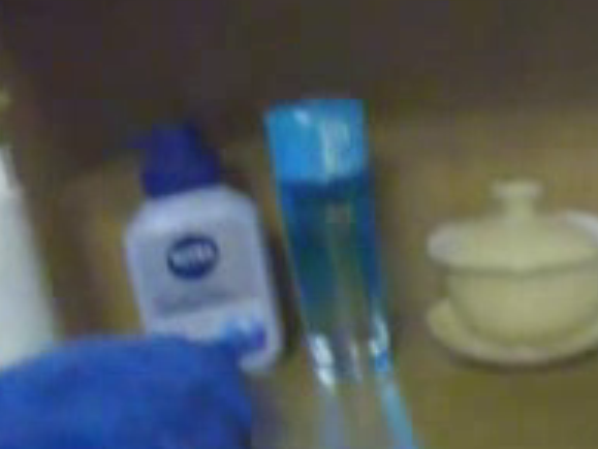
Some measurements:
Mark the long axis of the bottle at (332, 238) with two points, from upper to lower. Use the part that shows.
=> (315, 97) and (356, 378)
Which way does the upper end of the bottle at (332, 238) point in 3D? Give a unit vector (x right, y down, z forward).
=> x=-0.16, y=-0.93, z=-0.33
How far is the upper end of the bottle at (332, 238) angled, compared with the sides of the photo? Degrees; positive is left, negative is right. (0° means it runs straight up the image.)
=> 8
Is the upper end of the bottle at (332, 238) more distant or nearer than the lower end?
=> nearer
